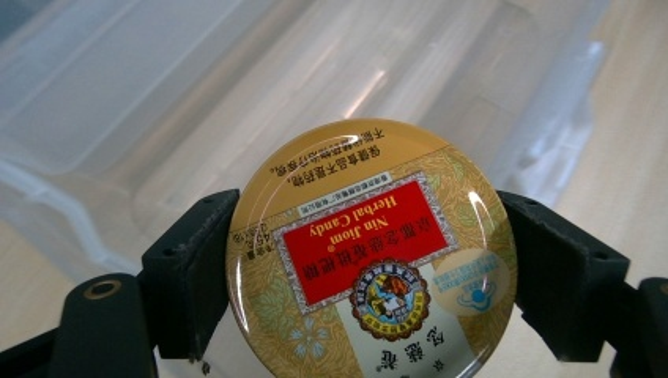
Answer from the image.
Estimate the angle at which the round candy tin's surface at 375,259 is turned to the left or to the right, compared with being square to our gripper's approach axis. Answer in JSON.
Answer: {"direction": "right", "degrees": 1}
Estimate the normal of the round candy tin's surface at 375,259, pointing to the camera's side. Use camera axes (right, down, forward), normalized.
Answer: [0.01, -0.20, -0.98]
